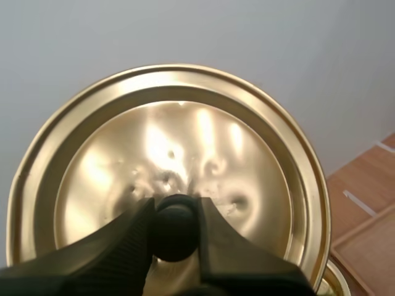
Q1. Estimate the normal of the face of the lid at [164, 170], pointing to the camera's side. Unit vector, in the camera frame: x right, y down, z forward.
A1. [0.02, -0.08, -1.00]

